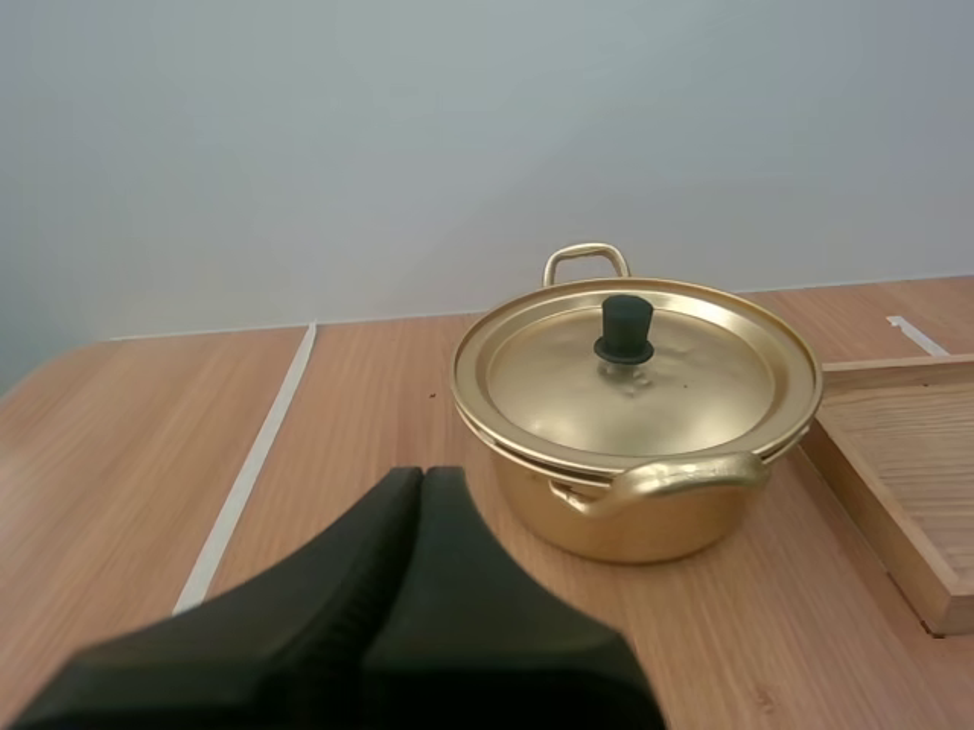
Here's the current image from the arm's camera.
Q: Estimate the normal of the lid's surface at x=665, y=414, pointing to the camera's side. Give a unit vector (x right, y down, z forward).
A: (-0.11, -0.83, -0.55)
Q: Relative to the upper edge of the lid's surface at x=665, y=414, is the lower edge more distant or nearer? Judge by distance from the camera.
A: Nearer.
